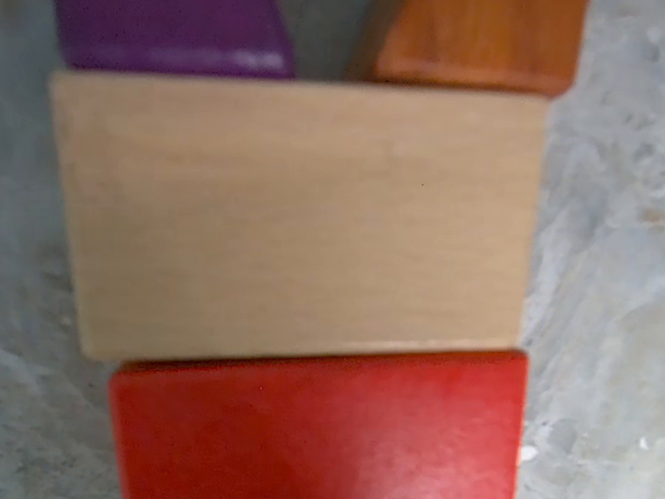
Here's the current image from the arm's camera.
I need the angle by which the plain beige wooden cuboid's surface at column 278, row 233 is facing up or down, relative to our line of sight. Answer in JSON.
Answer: {"direction": "up", "degrees": 3}
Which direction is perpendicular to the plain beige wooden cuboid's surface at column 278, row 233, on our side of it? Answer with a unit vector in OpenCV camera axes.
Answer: (0.21, -0.02, -0.98)
